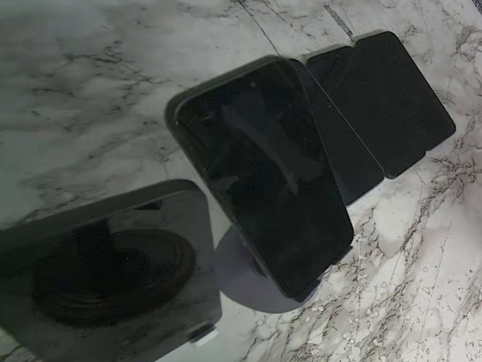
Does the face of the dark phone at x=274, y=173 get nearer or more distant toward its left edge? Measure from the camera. nearer
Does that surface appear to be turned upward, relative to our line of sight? no
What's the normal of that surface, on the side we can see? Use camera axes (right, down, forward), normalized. (0.55, 0.27, -0.79)
